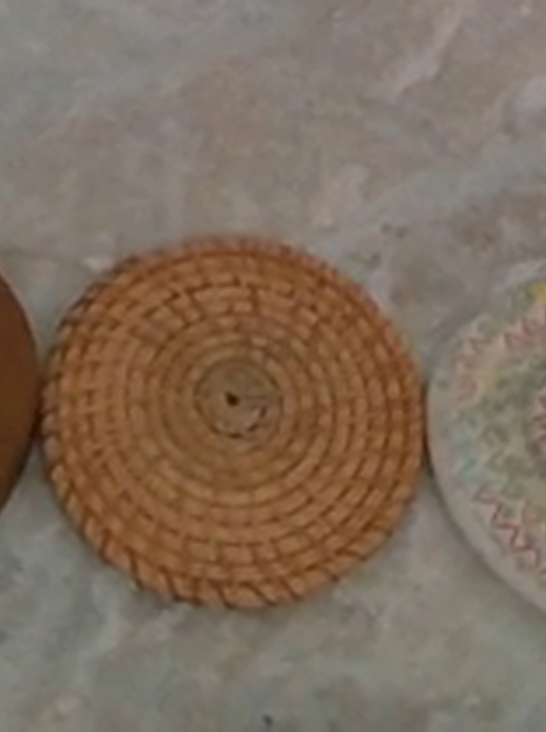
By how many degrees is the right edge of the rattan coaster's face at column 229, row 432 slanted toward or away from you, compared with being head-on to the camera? 6° away from me.
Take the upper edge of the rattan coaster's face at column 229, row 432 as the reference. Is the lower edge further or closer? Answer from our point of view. Closer.
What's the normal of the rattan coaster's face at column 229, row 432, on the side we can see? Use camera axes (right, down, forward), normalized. (0.12, -0.47, -0.87)
